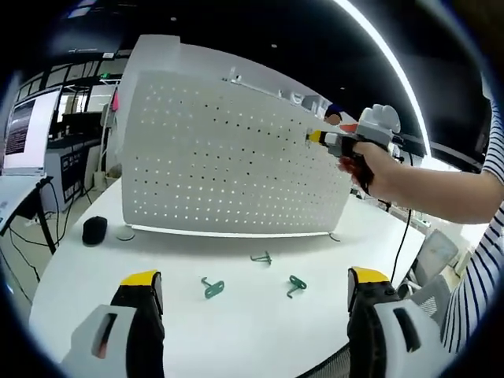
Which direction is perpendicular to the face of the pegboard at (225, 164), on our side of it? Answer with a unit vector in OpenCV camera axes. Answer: [0.34, 0.34, -0.88]
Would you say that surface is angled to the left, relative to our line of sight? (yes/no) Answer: No
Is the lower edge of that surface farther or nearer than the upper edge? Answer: Farther
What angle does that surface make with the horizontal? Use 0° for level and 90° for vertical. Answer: 90 degrees
